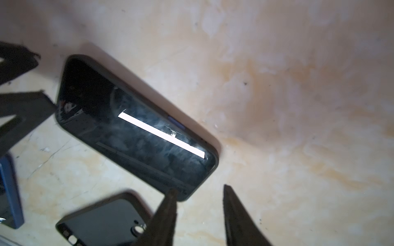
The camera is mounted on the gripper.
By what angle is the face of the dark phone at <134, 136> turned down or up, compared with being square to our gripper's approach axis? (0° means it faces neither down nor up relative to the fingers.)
up by 7 degrees
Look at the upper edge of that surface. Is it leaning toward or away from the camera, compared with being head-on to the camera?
toward
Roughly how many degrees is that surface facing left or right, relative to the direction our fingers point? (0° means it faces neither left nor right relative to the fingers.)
left by 7 degrees
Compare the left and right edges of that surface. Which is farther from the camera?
left
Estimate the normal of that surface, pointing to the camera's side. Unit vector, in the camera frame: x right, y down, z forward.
[-0.13, 0.36, -0.92]
